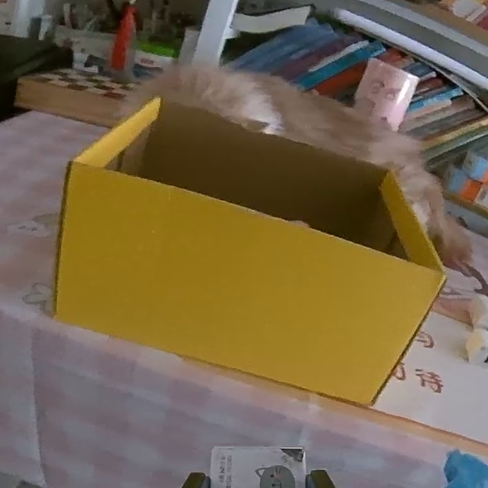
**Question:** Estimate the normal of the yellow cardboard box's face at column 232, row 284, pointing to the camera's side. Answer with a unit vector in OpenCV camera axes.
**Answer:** x=-0.09, y=0.44, z=-0.89

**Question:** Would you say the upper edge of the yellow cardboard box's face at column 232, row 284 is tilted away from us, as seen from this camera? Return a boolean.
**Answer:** False

